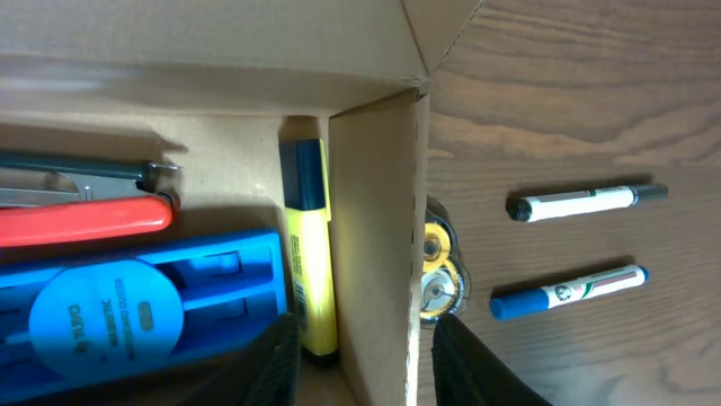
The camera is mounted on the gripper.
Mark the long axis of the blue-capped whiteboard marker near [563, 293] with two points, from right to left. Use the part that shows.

[647, 272] and [491, 311]

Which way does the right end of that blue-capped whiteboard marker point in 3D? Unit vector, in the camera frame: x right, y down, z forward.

(0.95, -0.12, 0.29)

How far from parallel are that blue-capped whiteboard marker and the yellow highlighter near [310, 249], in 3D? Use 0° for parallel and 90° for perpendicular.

88 degrees

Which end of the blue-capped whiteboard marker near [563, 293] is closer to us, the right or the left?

The left end

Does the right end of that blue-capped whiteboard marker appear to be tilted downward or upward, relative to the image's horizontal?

Upward

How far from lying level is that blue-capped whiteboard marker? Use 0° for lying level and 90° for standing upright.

2 degrees

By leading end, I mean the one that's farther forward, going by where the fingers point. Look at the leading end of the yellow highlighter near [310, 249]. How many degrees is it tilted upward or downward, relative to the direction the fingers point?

72 degrees upward

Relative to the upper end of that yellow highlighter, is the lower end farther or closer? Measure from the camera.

Farther

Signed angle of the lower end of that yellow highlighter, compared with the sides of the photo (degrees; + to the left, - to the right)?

-4

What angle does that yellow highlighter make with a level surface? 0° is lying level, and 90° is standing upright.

2 degrees

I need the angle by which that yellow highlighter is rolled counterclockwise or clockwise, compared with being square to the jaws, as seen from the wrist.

3 degrees counterclockwise

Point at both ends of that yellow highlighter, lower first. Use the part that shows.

[318, 365] and [302, 141]

